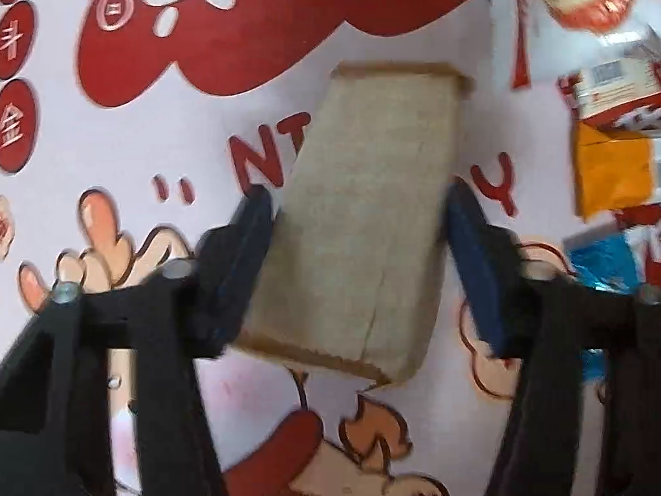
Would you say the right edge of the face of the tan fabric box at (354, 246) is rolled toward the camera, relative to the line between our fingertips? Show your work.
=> Normal (right, down, forward): [-0.21, -0.38, -0.90]
Line between the fingertips: [1.00, 0.01, -0.04]
Result: Yes
